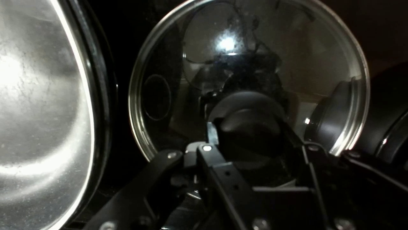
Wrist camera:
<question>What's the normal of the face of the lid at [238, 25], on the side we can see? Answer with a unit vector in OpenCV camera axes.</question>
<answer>(-0.06, 0.36, -0.93)</answer>
